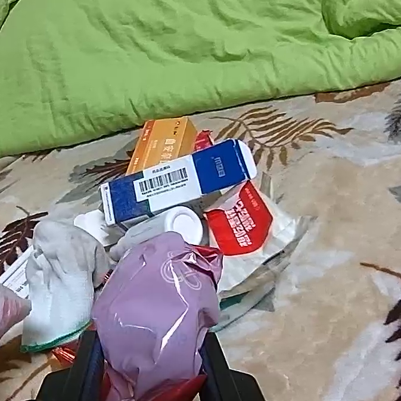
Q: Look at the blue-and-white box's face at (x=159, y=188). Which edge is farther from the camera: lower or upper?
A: upper
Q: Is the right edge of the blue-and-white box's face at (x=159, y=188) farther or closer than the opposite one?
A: closer
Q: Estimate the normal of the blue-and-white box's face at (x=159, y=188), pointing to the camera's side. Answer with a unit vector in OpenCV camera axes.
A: (-0.21, -0.40, -0.89)
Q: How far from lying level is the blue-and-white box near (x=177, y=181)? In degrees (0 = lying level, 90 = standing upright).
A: 6 degrees
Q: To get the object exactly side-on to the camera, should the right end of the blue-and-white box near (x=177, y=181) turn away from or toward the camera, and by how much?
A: turn it away from the camera by 9 degrees
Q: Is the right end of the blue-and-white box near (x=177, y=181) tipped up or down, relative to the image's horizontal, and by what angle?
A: up by 20 degrees
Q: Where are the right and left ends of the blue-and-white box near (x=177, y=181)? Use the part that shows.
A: (x=252, y=156) and (x=102, y=209)
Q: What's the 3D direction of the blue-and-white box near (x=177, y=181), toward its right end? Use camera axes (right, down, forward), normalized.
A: (0.94, -0.32, -0.11)
